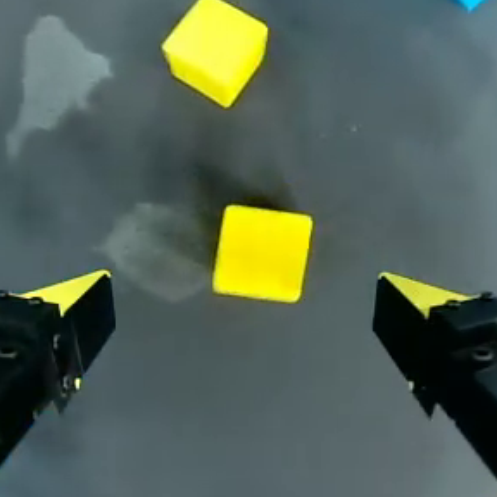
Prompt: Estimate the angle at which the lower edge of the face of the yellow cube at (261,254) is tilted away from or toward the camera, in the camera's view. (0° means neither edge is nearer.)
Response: away by 3 deg

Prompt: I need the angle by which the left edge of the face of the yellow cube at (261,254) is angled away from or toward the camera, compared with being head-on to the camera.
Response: toward by 4 deg

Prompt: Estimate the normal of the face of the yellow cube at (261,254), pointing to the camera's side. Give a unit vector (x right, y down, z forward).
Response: [0.03, 0.04, -1.00]

